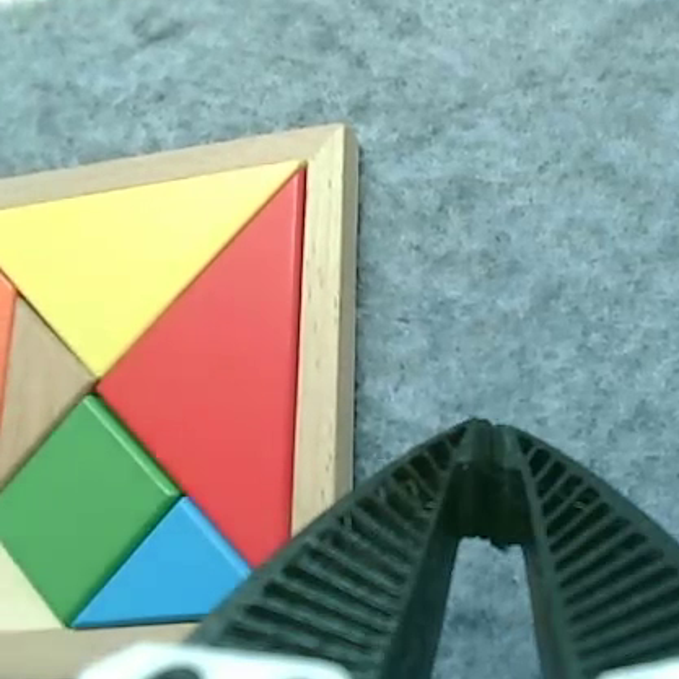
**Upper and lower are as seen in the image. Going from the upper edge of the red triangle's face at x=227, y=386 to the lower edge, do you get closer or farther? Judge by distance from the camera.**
Closer.

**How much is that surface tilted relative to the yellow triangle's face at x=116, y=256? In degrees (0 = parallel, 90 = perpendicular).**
1 deg.

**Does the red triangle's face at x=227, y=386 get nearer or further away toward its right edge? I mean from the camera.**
Nearer.

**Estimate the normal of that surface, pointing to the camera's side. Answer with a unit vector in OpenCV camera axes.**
(-0.42, -0.26, -0.87)

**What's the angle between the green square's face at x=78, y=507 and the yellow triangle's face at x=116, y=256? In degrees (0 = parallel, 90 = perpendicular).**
1 deg.

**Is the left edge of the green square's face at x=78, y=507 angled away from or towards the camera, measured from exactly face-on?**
Away.

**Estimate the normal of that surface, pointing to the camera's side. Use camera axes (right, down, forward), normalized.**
(-0.44, -0.25, -0.86)

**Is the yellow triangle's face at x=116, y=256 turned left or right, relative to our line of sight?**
Left.

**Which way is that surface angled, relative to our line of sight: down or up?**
Up.

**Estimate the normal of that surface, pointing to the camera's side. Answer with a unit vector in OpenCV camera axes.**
(-0.42, -0.26, -0.87)

